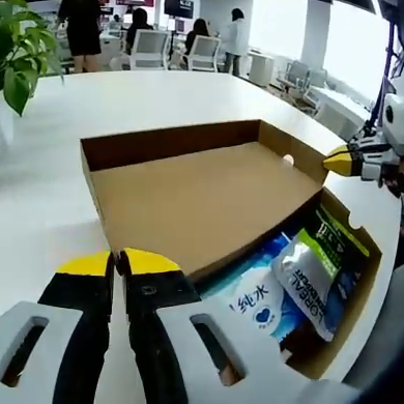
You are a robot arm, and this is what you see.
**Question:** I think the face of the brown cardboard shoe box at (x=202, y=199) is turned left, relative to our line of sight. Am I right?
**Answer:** No

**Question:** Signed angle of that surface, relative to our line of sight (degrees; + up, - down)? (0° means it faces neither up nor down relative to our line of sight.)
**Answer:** 48

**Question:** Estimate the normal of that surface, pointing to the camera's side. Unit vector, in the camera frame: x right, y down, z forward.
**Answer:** (0.23, -0.72, -0.66)

